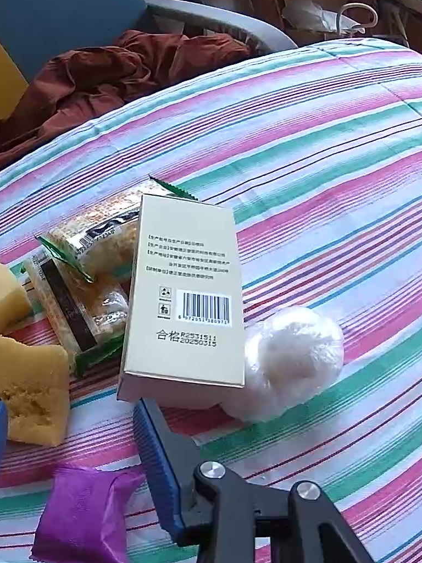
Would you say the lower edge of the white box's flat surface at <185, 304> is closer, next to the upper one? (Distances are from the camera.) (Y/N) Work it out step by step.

Normal (right, down, forward): (0.28, -0.53, -0.80)
Result: Y

